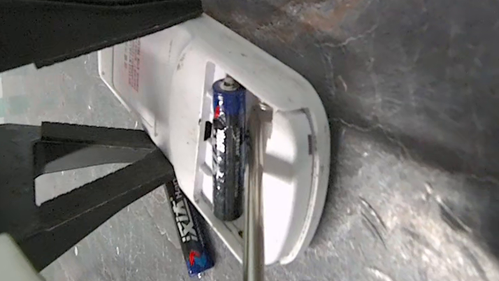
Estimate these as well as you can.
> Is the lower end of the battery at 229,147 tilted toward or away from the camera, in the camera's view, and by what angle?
33° away from the camera
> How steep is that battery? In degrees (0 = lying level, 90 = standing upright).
7°
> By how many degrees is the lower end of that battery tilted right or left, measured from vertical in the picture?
0°
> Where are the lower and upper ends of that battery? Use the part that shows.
229,220 and 229,77
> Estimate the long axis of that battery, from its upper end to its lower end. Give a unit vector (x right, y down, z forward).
(-0.01, 0.85, 0.53)
